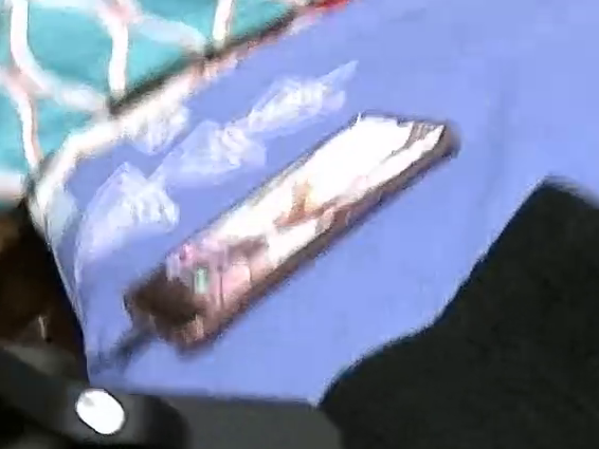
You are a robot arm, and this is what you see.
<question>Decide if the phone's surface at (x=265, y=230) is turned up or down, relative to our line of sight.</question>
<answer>up</answer>
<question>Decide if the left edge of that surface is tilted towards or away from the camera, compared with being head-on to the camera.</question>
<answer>away</answer>
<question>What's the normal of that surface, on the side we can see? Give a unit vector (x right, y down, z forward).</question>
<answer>(-0.35, -0.80, -0.48)</answer>
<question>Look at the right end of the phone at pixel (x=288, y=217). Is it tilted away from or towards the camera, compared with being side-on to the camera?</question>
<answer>away</answer>
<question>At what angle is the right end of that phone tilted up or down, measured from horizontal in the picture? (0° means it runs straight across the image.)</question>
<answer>up by 37 degrees</answer>
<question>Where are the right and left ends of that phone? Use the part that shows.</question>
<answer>(x=437, y=109) and (x=144, y=332)</answer>
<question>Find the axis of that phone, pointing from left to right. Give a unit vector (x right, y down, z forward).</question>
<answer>(0.73, -0.56, 0.39)</answer>
